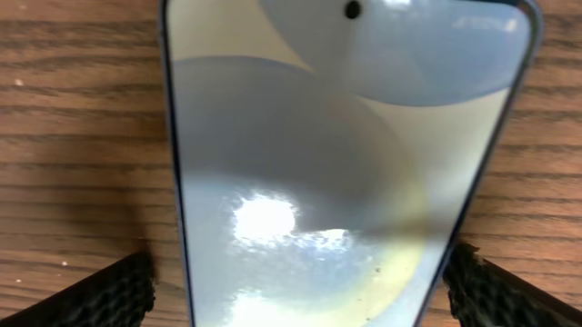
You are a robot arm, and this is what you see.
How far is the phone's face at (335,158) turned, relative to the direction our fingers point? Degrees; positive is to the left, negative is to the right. 0
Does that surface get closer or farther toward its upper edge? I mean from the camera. Closer
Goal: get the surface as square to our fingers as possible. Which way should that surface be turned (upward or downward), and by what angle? Turn it downward by 1 deg
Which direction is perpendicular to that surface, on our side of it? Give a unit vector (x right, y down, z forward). x=-0.01, y=0.43, z=-0.90
